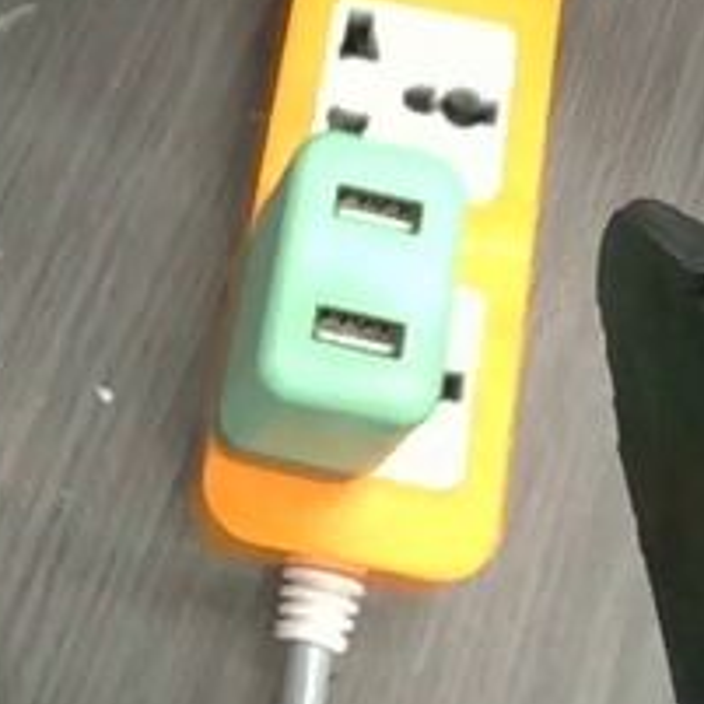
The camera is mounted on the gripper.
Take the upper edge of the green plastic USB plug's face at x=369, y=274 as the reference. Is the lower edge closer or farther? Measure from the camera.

Closer

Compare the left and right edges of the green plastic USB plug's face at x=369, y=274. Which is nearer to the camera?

The left edge

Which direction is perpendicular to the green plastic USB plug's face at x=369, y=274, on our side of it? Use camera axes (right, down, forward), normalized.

x=0.20, y=-0.23, z=-0.95

